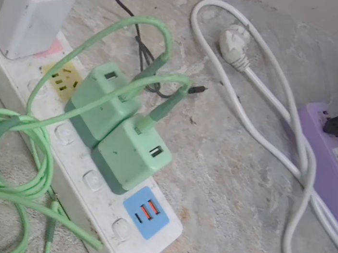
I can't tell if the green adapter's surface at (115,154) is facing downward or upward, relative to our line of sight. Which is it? Down
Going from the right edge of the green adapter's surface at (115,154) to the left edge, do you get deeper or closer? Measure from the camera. Deeper
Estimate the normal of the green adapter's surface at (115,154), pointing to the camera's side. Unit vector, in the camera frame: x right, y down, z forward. (-0.51, 0.28, -0.82)
